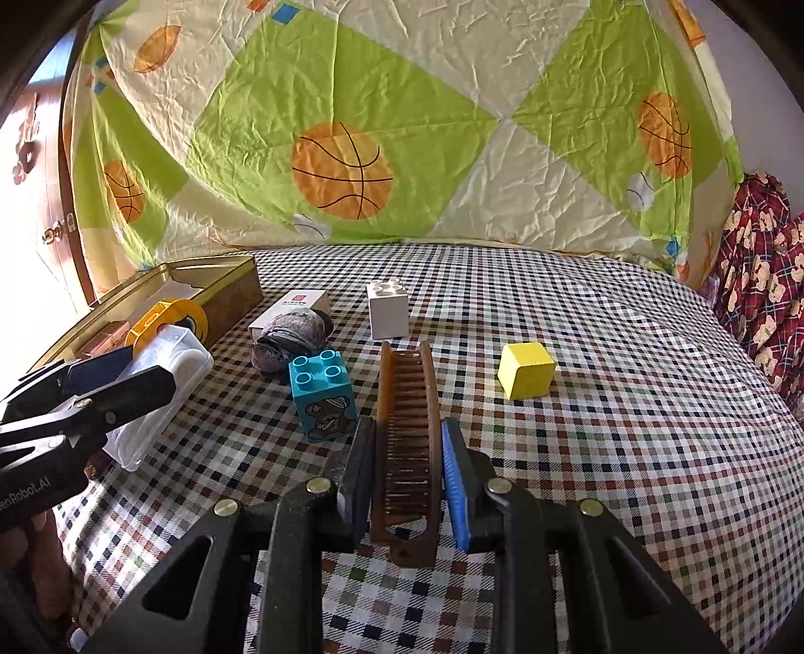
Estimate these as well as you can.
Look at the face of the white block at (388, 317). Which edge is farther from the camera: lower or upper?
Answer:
Lower.
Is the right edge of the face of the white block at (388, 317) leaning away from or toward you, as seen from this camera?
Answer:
Away.
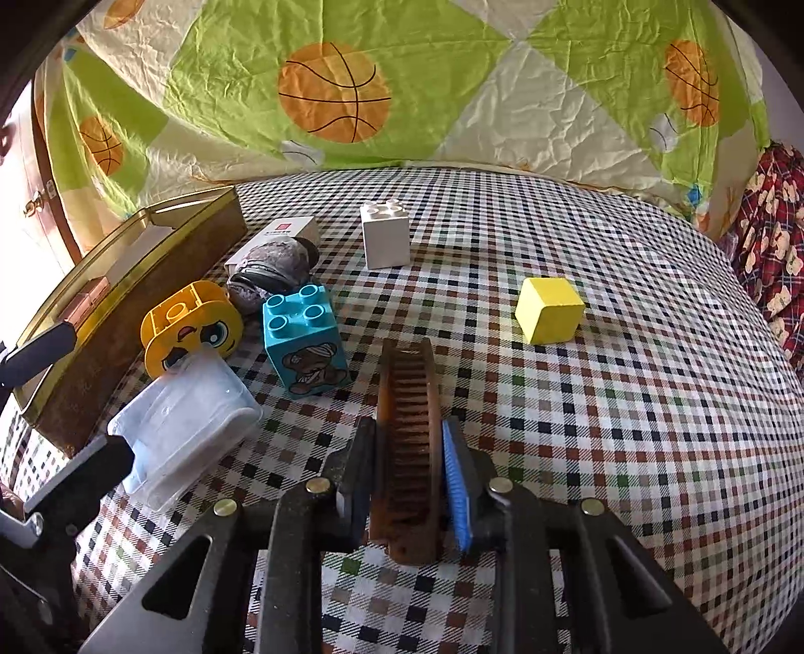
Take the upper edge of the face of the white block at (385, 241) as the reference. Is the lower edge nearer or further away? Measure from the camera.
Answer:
Further away.
